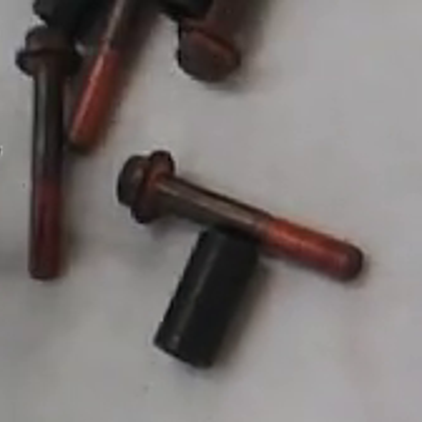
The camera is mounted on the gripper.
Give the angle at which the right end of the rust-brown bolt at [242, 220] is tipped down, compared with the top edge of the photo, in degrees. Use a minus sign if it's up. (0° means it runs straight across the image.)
21

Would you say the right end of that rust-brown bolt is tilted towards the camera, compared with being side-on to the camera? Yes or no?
yes

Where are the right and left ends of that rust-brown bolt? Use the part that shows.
[365, 267] and [121, 174]

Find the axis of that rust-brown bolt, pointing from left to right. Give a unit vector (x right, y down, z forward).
x=0.84, y=0.32, z=-0.43

